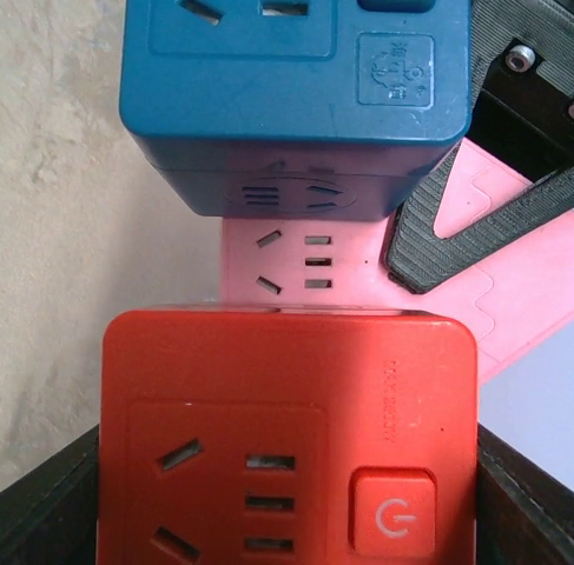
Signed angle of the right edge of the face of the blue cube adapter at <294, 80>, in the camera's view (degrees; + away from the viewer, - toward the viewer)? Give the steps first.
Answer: Normal (right, down, forward): x=-0.03, y=0.00, z=-1.00
Result: -1
